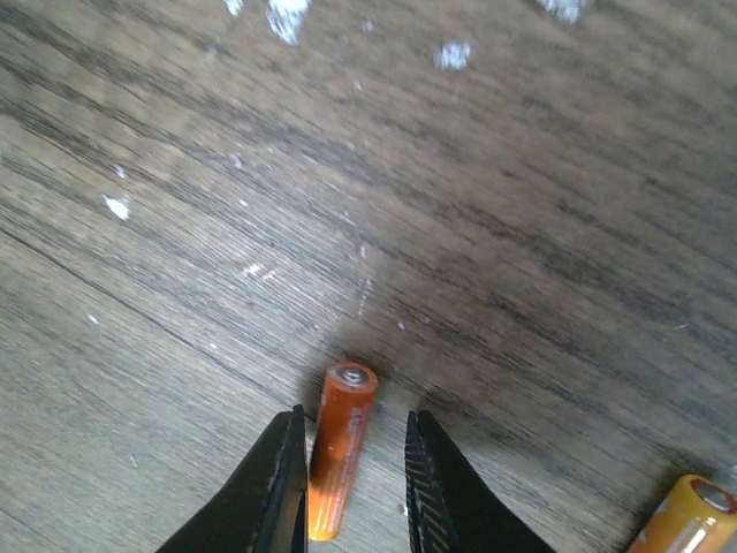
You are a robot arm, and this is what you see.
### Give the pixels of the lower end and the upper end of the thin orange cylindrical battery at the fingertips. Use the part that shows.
<320, 541> and <352, 362>

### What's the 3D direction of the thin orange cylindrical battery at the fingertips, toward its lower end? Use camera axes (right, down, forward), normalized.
[-0.17, 0.93, 0.34]

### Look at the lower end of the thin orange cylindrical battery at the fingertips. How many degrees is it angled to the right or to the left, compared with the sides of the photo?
To the left by 10°.

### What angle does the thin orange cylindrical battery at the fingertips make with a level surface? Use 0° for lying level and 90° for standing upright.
2°.

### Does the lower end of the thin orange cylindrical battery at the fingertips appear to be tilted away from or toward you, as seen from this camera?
Away from me.

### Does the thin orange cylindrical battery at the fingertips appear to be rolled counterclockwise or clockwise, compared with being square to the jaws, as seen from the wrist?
Clockwise.

